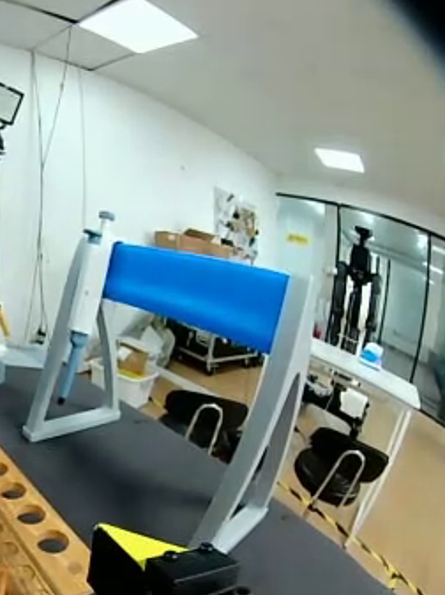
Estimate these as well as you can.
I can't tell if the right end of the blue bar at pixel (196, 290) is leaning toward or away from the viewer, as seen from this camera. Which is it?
toward
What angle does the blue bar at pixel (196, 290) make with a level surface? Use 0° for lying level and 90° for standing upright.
1 degree
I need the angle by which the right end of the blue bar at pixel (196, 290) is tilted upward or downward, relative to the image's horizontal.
down by 15 degrees
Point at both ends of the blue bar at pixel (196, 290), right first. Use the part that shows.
(281, 316) and (107, 270)
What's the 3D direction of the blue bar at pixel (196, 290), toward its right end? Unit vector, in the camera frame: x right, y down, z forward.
[0.86, 0.19, -0.47]
